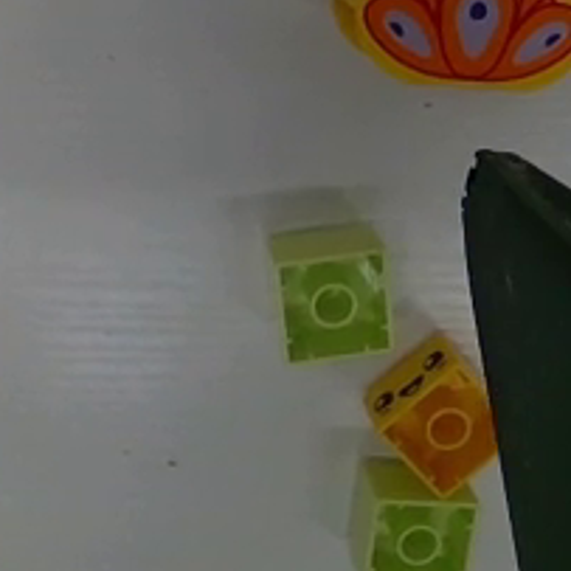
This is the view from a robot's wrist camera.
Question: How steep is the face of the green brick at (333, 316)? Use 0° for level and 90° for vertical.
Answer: 5 deg

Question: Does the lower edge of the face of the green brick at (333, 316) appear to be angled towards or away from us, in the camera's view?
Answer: away

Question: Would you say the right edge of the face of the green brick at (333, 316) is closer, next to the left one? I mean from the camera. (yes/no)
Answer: no

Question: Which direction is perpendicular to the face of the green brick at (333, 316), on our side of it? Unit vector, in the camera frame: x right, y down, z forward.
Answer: x=0.11, y=0.32, z=-0.94

